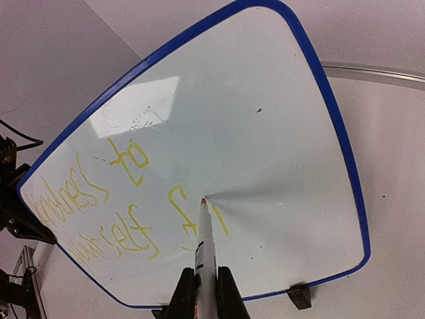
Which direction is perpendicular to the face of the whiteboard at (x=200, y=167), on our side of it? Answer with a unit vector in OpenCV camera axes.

[-0.17, 0.44, -0.88]

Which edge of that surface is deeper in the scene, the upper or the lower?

Lower

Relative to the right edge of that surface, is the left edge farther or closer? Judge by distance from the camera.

Farther

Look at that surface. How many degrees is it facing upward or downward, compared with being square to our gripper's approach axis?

0 deg

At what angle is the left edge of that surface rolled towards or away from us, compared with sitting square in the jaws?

11 deg away

